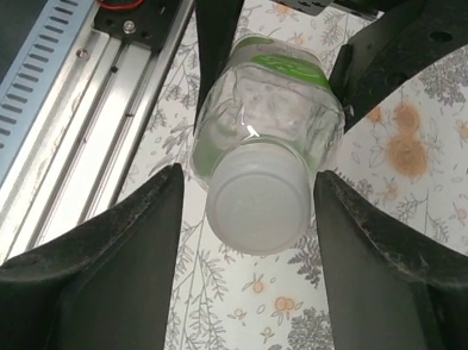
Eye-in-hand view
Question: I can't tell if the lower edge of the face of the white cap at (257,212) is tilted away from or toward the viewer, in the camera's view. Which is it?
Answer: away

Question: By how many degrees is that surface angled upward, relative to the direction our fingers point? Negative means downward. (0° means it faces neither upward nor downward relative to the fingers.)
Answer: 34

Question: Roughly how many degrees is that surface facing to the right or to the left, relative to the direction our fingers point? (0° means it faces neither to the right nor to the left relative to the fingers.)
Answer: 2 degrees left

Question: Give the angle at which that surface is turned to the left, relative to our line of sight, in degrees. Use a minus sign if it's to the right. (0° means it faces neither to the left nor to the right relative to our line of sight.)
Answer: 2

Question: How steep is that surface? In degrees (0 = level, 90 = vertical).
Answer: 39 degrees

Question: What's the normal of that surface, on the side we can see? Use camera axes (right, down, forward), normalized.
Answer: x=-0.07, y=0.38, z=-0.92

